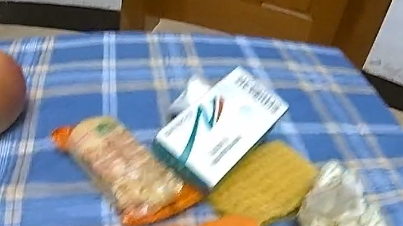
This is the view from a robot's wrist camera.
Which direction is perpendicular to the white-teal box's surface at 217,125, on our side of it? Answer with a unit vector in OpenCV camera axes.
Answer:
(0.20, -0.55, -0.81)
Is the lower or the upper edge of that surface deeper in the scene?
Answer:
the upper edge
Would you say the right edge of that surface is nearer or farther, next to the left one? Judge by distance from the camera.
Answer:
farther
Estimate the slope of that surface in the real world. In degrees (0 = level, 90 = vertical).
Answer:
17 deg
